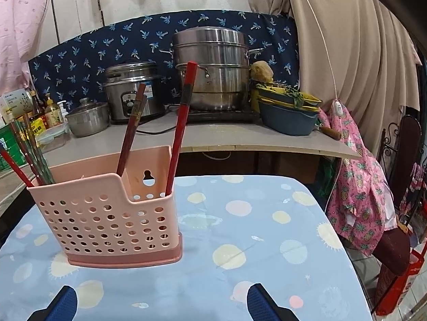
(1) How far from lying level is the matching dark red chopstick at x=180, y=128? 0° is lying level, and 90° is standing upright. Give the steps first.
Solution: Ends: lower x=167, y=196; upper x=193, y=61
Axis, upper to lower (right, down, forward): [-0.28, 0.84, 0.46]
Up: [-0.01, -0.91, -0.42]
Result: 73°
